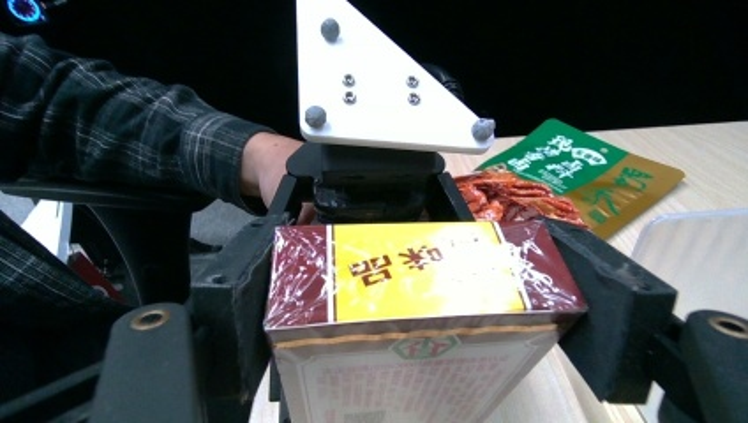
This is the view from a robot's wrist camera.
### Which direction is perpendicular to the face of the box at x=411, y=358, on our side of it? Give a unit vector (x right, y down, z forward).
x=0.11, y=0.68, z=-0.72

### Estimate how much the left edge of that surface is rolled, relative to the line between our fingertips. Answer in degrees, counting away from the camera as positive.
-6

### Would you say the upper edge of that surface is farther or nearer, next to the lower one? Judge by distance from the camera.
nearer

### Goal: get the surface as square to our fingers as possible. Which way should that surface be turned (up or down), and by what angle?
turn it 26 degrees up

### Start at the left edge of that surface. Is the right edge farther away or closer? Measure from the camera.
farther away

